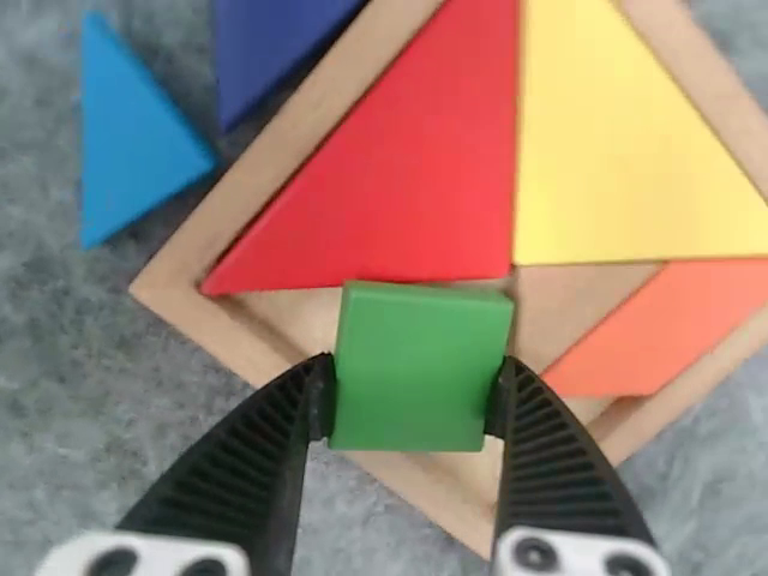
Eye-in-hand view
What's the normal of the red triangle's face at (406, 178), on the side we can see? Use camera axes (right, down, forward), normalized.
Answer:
(0.08, 0.31, -0.95)
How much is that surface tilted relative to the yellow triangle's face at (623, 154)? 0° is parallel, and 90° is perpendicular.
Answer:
0 degrees
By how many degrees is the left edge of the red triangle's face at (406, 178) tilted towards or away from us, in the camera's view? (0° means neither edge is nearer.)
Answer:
7 degrees towards us
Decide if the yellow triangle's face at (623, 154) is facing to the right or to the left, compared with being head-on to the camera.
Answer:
to the right
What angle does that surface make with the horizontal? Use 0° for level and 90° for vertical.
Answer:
1 degree
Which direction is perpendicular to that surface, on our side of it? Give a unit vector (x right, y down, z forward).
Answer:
(0.08, 0.30, -0.95)
